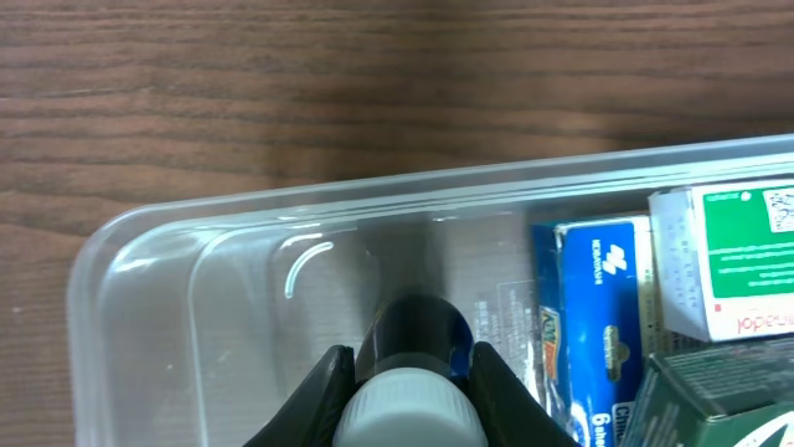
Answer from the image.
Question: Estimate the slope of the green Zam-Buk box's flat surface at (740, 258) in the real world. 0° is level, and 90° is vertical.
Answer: 8°.

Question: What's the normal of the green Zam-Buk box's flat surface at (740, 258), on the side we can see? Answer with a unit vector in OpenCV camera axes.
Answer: [-0.12, -0.03, -0.99]

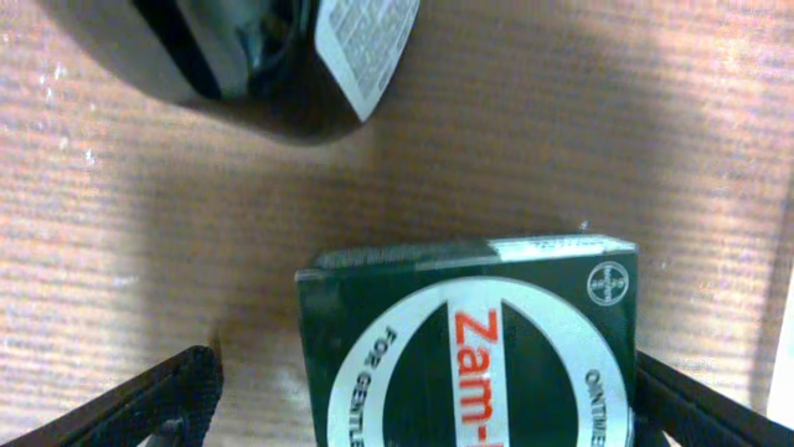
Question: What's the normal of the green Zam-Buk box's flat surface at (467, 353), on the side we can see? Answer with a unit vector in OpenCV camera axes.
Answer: [0.02, 0.06, -1.00]

